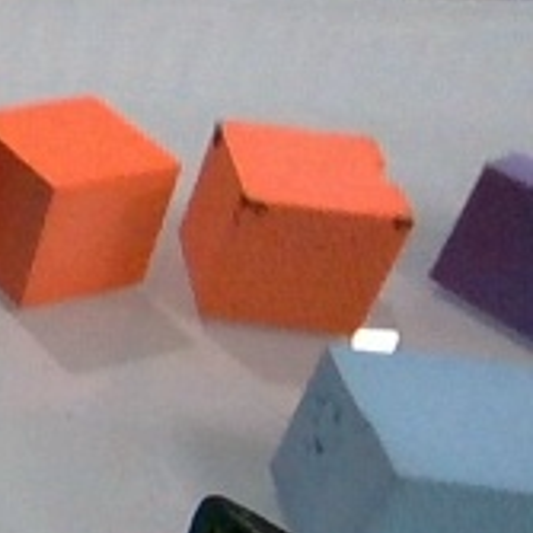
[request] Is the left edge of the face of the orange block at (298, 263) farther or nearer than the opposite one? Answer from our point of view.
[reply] Nearer
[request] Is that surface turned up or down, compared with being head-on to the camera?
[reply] Down
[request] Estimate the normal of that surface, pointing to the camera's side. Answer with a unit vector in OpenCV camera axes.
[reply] [0.16, 0.60, -0.78]
